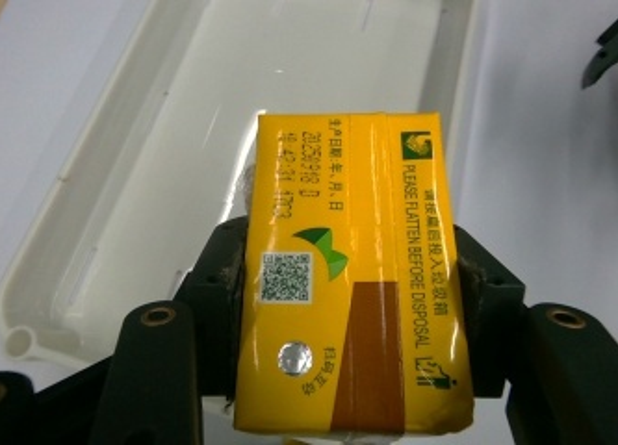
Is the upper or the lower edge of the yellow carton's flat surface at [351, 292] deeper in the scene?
Upper.
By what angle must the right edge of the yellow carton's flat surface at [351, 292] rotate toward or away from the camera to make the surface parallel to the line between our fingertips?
Turn it 2° away from the camera.
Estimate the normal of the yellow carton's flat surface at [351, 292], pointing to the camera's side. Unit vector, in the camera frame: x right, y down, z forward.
(-0.02, -0.37, -0.93)
